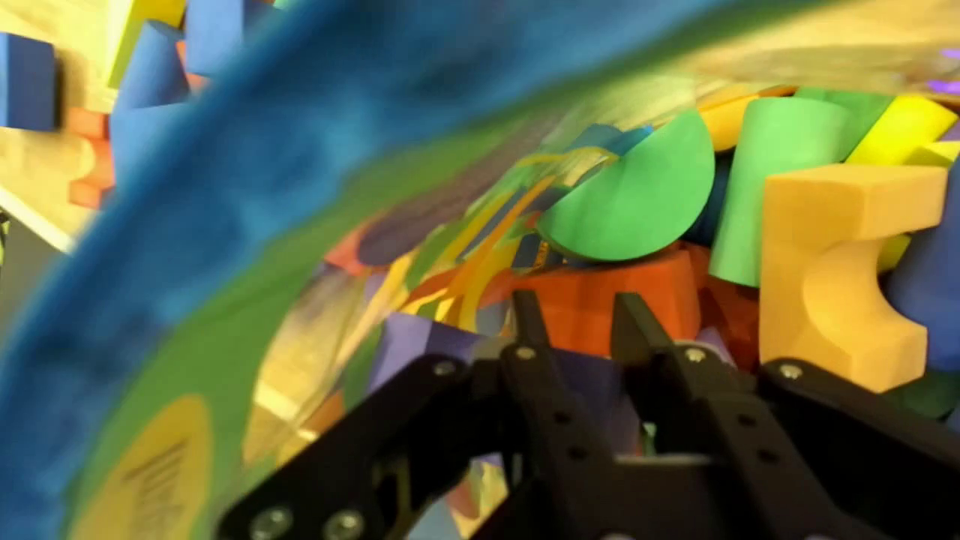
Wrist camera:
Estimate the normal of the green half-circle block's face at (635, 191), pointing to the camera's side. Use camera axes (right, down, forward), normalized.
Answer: [-0.37, -0.05, -0.93]
